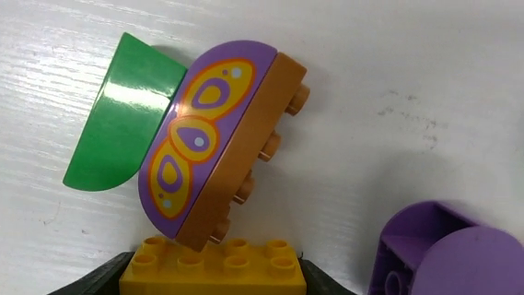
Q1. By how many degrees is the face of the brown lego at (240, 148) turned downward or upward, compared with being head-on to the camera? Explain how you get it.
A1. Normal (right, down, forward): (0.10, 0.15, -0.98)
Result: 9 degrees downward

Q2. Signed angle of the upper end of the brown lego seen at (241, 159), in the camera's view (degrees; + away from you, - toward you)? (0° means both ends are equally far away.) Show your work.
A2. Ends: upper (293, 59); lower (193, 250)
Axis, lower to upper (right, down, forward): (0.47, -0.87, -0.10)
Result: -10

